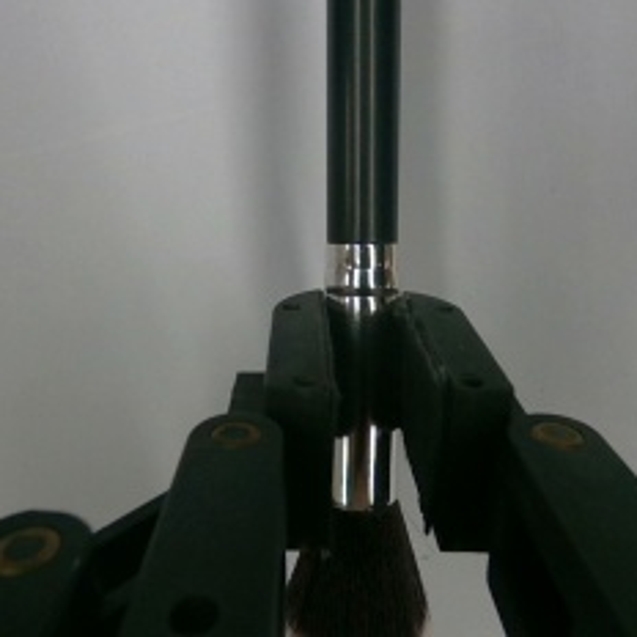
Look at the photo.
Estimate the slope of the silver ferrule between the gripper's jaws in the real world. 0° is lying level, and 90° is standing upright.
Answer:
17 deg
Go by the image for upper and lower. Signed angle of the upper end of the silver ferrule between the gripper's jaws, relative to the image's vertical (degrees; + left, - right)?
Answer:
2
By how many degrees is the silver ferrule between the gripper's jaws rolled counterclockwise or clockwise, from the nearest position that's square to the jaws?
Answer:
2 deg counterclockwise
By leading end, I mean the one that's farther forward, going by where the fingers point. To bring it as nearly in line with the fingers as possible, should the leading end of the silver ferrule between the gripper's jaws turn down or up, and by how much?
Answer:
Turn it 66 deg down
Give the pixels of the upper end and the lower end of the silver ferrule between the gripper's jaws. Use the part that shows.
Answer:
<358, 245> and <368, 509>
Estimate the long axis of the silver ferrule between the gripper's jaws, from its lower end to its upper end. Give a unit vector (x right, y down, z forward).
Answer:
x=-0.03, y=-1.00, z=0.09
